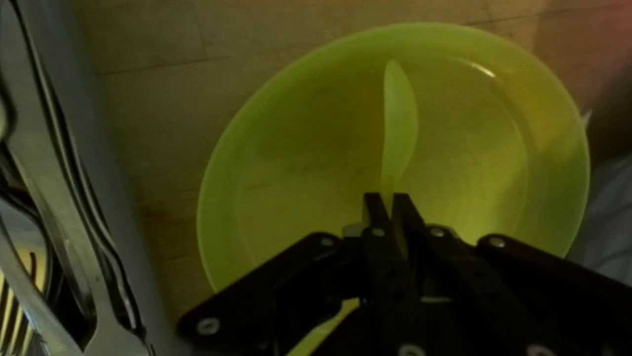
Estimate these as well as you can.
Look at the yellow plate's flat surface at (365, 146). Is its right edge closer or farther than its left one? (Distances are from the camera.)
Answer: Farther
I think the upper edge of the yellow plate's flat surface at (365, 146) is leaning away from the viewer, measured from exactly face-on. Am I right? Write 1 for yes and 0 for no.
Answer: 0
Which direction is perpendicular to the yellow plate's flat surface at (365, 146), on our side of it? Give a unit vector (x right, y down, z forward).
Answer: x=0.10, y=0.44, z=-0.89
